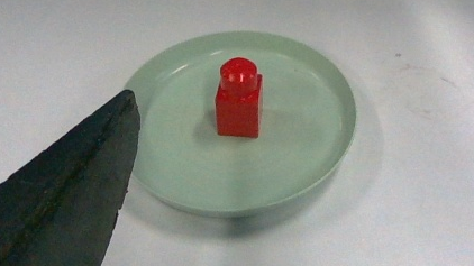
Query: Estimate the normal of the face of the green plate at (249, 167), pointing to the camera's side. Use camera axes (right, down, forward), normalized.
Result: (-0.03, -0.67, -0.75)
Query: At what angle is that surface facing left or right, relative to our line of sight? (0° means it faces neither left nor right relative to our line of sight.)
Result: Left by 1 degree.
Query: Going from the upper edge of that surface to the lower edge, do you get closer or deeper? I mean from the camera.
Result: Closer.
